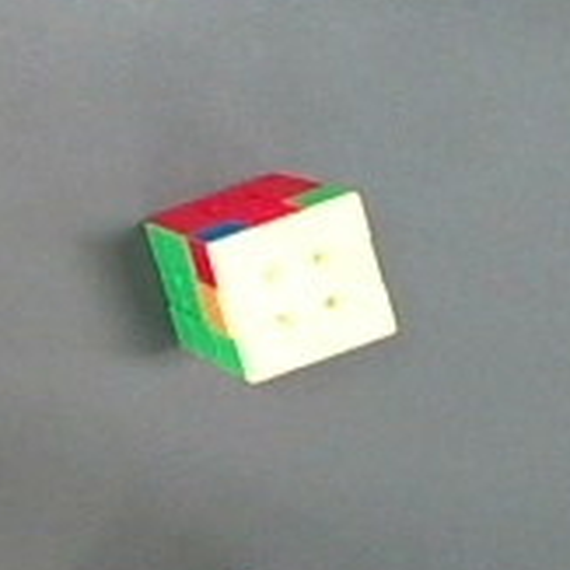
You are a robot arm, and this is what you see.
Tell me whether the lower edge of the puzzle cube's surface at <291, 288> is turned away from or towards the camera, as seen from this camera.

away

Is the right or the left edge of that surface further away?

right

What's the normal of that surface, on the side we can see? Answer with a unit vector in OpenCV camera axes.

x=0.47, y=0.18, z=-0.86

